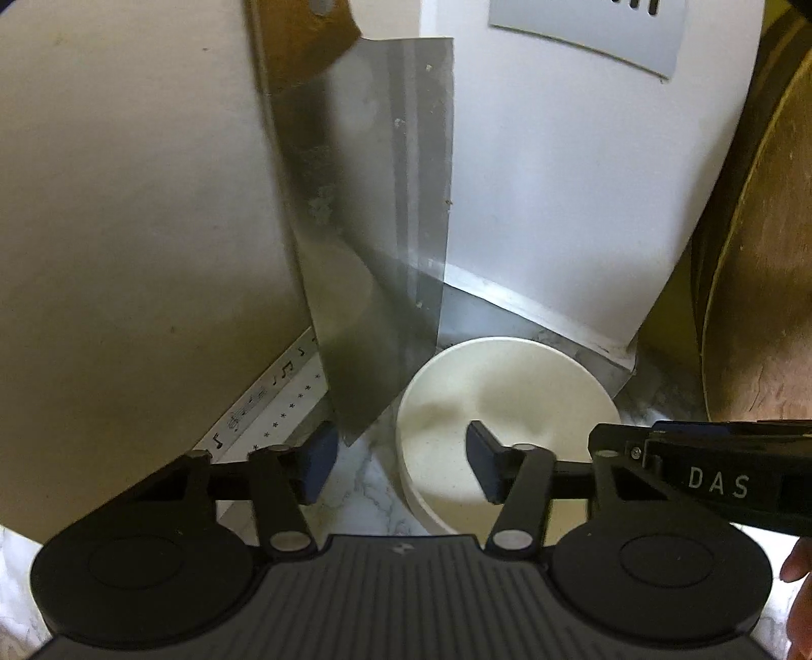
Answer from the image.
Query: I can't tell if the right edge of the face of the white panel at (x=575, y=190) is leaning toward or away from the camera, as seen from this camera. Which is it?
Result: Toward.
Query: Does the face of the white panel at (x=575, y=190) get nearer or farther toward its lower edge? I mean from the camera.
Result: Farther.
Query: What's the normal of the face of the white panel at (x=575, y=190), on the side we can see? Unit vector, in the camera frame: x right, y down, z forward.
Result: x=-0.50, y=0.63, z=-0.59
